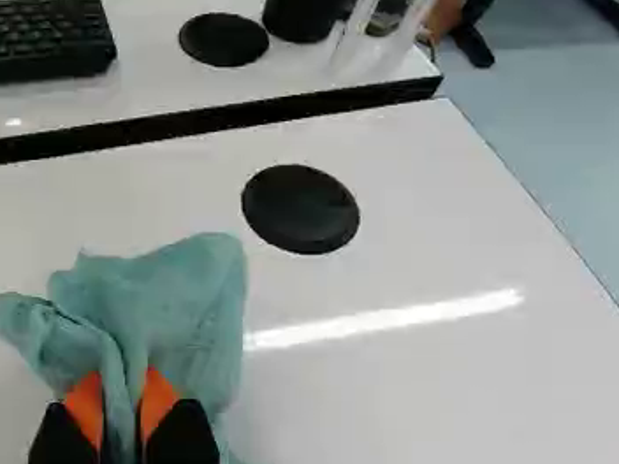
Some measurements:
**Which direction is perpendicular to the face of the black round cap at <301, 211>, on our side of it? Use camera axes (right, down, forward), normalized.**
(0.33, -0.61, -0.72)

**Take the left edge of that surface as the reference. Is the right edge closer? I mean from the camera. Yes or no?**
No

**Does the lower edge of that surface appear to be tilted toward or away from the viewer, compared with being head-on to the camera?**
Toward

